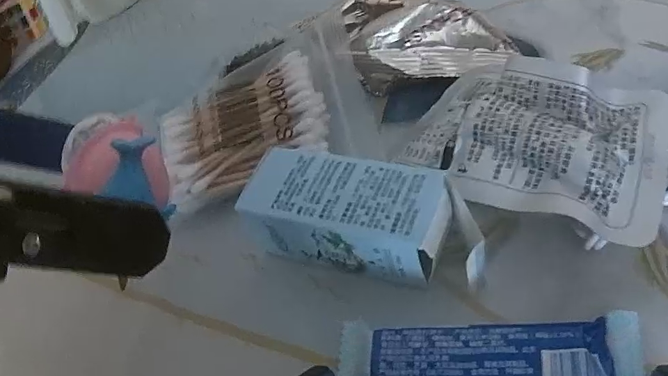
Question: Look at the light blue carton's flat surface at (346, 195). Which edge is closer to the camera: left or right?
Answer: the right edge

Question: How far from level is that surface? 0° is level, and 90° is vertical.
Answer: 1 deg

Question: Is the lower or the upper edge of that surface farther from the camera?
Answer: the upper edge

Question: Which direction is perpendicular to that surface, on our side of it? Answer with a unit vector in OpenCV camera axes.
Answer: [-0.26, -0.65, -0.71]

